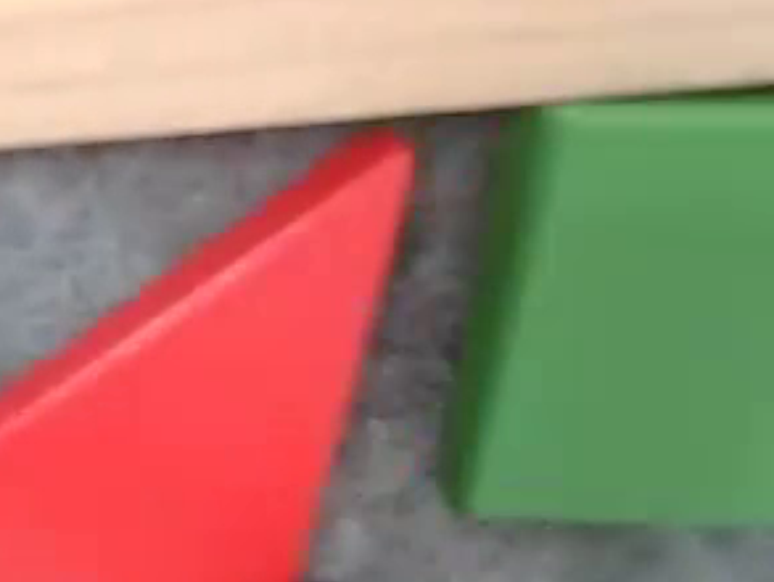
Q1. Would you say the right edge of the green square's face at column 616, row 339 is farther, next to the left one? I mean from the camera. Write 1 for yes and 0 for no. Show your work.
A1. Normal (right, down, forward): (0.28, 0.41, -0.87)
Result: 1

